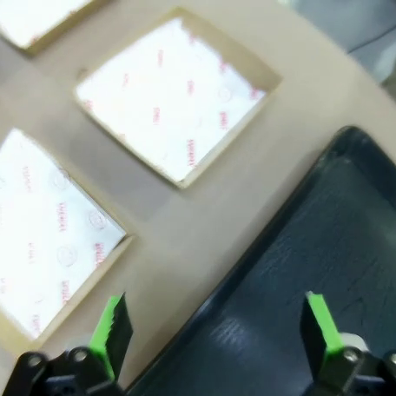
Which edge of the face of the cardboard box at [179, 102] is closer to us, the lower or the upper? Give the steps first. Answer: Normal (right, down, forward): (0.15, -0.19, -0.97)
Result: Lower.
